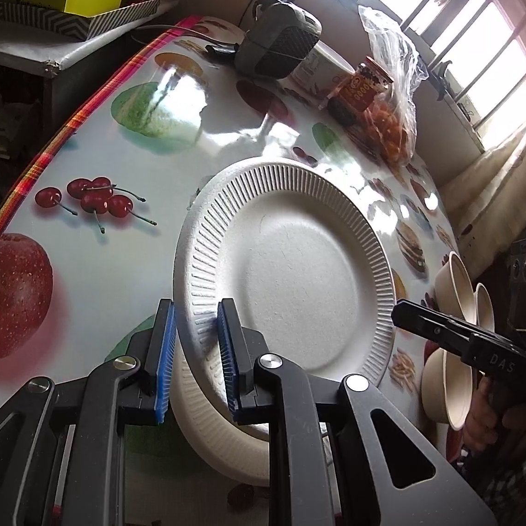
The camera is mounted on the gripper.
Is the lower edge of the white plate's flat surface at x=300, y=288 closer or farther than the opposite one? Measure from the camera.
closer
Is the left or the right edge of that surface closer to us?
the left edge
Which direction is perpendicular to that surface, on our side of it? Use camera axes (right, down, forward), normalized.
(0.54, -0.25, -0.80)
